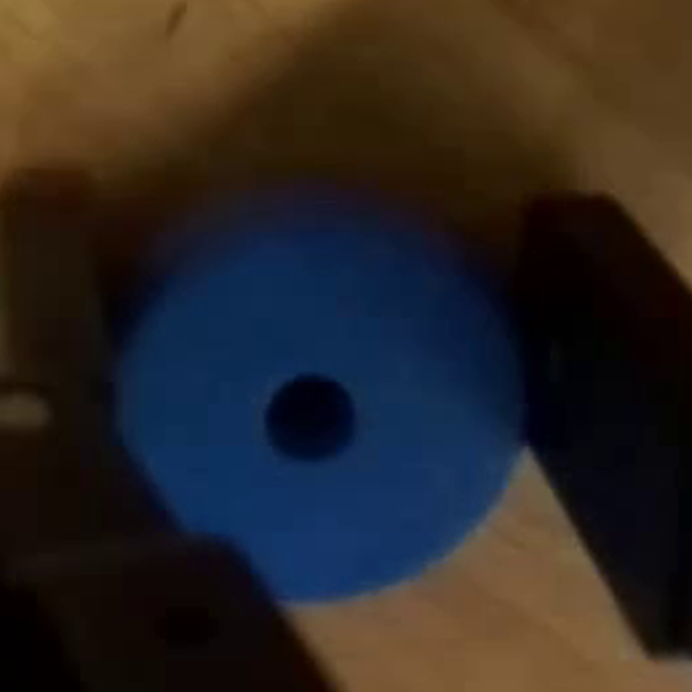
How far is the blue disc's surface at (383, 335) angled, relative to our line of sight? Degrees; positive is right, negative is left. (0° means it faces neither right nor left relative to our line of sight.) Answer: 10
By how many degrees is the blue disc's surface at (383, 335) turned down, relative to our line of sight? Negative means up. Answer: 22
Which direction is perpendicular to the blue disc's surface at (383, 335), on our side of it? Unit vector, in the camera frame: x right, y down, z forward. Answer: [0.14, 0.37, -0.92]
